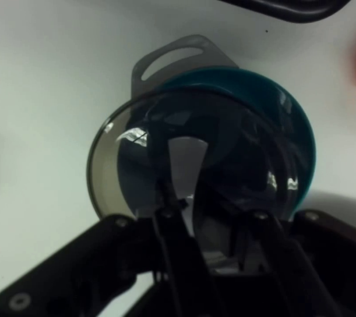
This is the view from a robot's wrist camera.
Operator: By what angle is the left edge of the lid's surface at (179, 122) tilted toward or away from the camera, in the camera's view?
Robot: 3 deg toward
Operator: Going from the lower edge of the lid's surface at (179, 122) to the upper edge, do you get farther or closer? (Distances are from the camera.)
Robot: closer
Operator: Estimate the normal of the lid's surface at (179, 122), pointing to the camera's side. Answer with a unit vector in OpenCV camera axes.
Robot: x=0.04, y=0.27, z=-0.96
